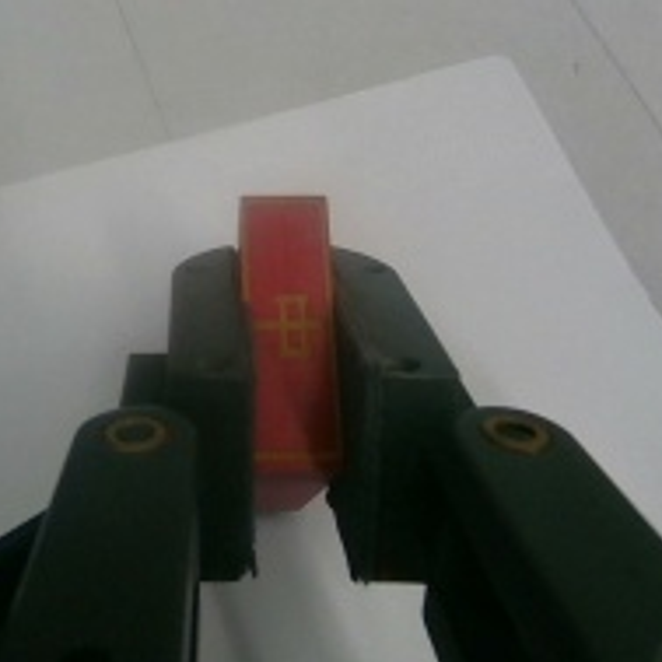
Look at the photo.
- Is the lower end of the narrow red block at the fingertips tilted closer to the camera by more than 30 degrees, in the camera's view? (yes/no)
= no
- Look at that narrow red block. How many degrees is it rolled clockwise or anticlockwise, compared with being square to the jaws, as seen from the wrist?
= anticlockwise by 1 degree
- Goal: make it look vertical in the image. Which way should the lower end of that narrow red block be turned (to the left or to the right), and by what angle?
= turn it left by 4 degrees
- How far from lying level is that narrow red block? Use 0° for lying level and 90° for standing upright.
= 2 degrees
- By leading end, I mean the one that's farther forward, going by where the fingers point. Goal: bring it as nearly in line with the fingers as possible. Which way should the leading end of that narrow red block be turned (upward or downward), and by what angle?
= turn it down by 47 degrees
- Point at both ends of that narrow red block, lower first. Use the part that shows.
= (302, 509) and (282, 196)
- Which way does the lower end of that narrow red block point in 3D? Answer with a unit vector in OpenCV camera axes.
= [0.08, 0.93, -0.35]
